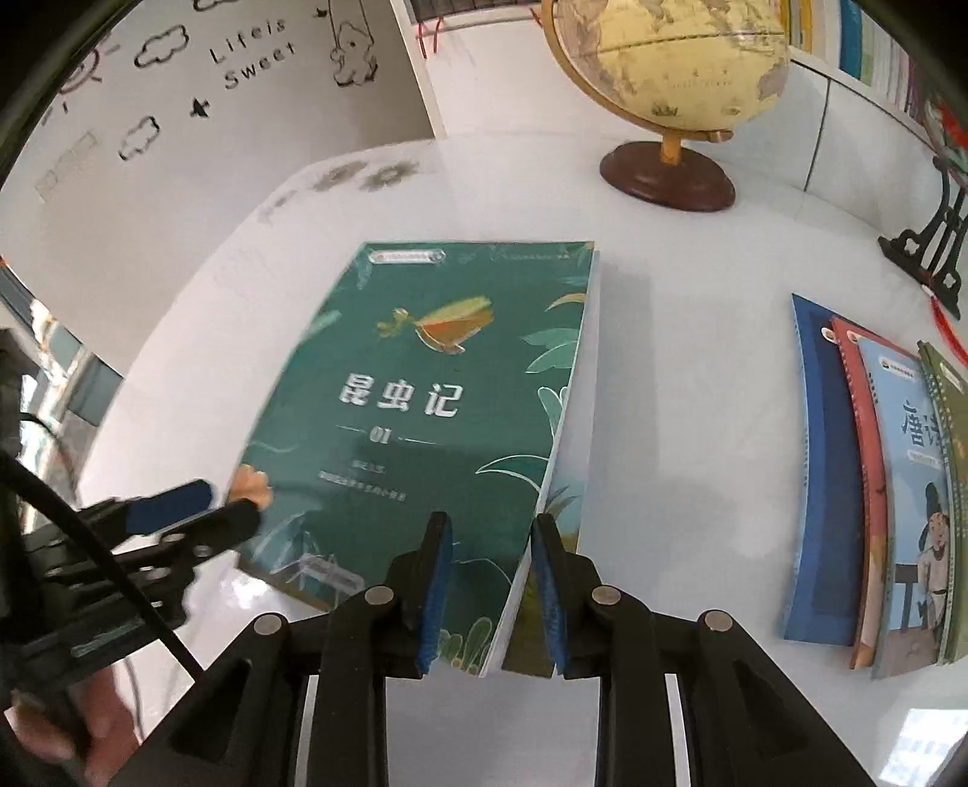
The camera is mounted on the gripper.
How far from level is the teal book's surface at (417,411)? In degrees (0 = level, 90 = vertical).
2°

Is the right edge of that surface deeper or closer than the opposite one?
Closer

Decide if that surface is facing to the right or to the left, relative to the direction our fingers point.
Left

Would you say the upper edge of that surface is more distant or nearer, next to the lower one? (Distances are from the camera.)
More distant

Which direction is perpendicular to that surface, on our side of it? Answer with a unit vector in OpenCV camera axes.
[-0.22, -0.52, -0.82]

